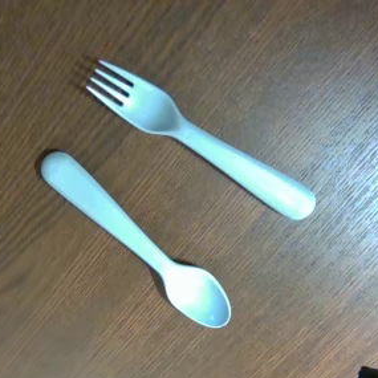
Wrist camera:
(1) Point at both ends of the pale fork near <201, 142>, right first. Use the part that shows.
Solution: <311, 211> and <92, 73>
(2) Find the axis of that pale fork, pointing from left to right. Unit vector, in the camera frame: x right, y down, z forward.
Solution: [0.82, 0.50, 0.26]
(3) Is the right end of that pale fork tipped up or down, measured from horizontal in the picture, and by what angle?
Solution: 32° down
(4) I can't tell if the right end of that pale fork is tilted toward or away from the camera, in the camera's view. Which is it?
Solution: Away from the camera
